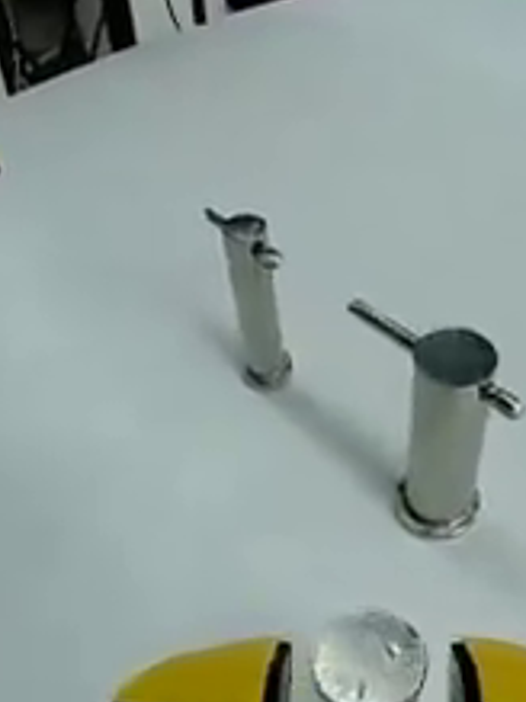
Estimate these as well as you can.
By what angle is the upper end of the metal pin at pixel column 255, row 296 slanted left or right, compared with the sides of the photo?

9 degrees left

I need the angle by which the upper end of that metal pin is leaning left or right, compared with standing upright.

1 degree left

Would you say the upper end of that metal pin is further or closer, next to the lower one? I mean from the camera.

Closer

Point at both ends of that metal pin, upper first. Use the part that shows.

column 240, row 204 and column 270, row 387

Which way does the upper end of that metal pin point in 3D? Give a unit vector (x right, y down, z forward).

[-0.12, -0.71, -0.69]

